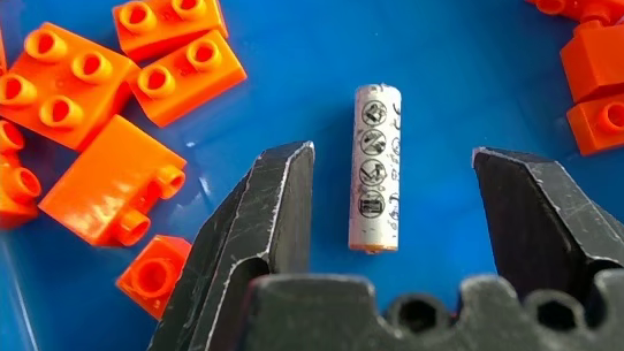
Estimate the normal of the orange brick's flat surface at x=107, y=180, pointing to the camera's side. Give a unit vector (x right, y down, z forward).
[-0.03, -0.20, -0.98]
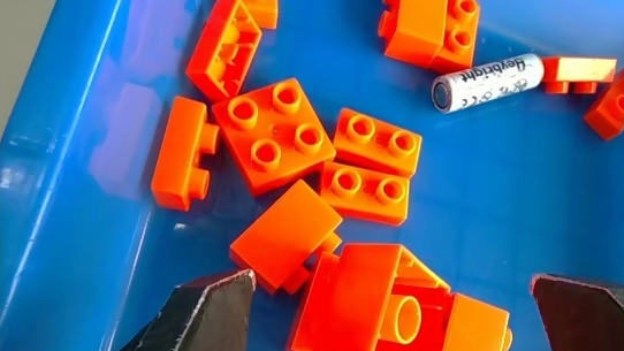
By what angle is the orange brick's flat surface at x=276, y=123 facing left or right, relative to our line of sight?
7° right
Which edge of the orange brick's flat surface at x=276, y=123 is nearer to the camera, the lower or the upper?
Lower
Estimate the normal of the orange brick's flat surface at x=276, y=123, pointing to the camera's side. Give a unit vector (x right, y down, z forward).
[0.17, -0.40, -0.90]
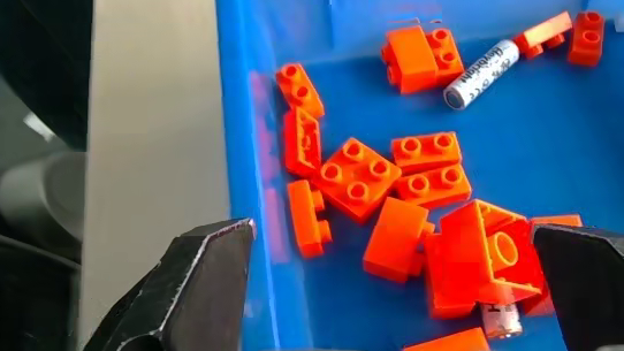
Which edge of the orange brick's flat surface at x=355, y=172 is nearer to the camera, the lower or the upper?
Lower
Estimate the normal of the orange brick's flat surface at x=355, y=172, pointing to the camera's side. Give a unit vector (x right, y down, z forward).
[-0.14, -0.51, -0.85]
